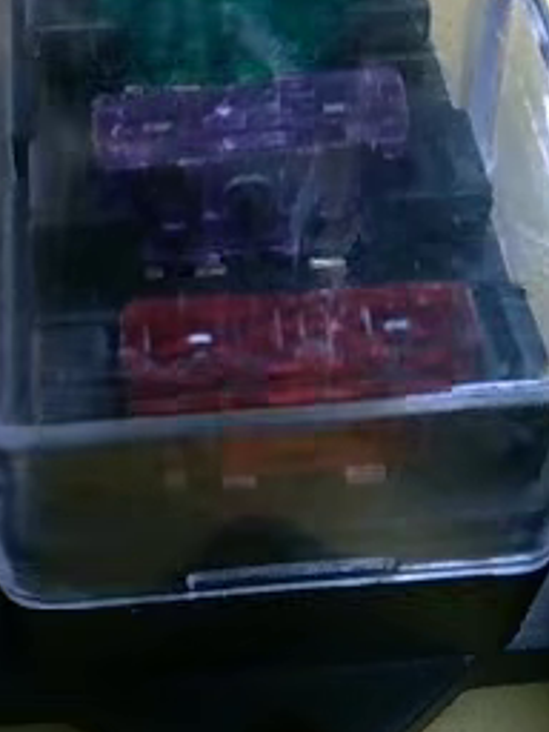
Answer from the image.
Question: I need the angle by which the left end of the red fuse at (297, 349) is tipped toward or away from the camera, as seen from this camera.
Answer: 5 deg toward

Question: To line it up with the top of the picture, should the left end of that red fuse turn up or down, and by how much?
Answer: Turn it 4 deg up

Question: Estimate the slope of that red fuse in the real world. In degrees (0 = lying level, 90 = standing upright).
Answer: 2 deg

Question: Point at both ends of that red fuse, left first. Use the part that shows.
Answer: (120, 360) and (482, 337)

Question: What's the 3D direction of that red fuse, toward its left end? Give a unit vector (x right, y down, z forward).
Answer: [-1.00, 0.06, -0.06]

